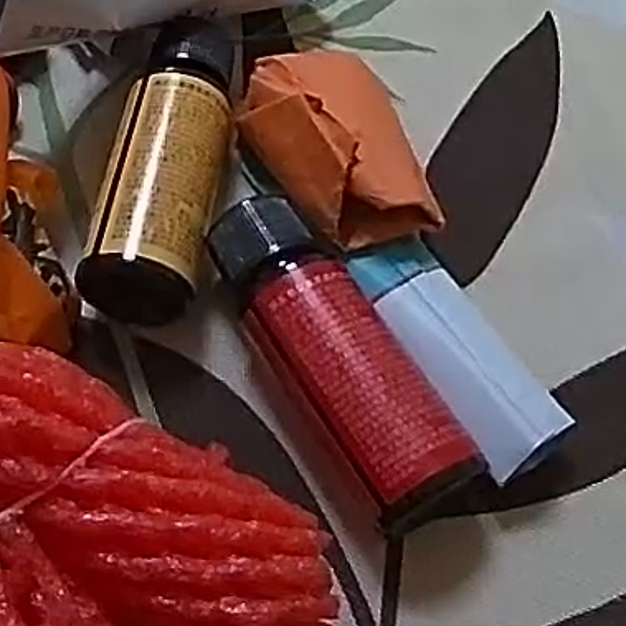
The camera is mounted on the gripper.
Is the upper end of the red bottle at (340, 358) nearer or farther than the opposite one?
farther

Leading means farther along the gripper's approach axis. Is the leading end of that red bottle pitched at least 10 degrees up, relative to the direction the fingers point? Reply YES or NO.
YES

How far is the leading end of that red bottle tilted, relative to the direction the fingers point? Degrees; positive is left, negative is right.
29

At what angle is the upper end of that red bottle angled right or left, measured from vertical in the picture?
35 degrees left

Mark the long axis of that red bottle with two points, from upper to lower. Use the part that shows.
(234, 205) and (448, 507)

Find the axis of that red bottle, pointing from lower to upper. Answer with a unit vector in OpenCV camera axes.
x=-0.51, y=-0.75, z=0.42

